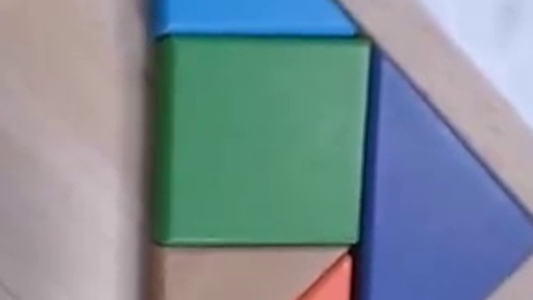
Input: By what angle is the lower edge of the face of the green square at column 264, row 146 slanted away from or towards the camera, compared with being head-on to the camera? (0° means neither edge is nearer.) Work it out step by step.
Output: Normal (right, down, forward): x=0.33, y=-0.05, z=-0.94
Result: 3° towards the camera
